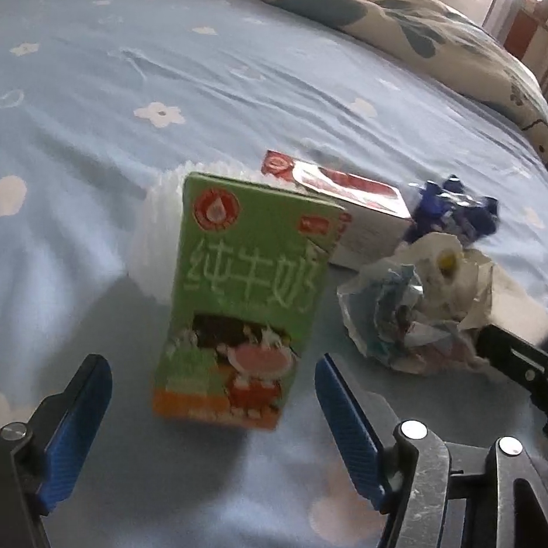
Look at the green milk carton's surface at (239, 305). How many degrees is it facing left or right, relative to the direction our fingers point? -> 2 deg left
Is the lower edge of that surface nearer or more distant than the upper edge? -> more distant
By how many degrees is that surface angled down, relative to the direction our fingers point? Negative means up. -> 2
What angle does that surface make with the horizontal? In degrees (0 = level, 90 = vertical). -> 54 deg
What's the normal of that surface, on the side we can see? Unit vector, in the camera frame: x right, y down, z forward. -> [0.14, 0.31, -0.94]
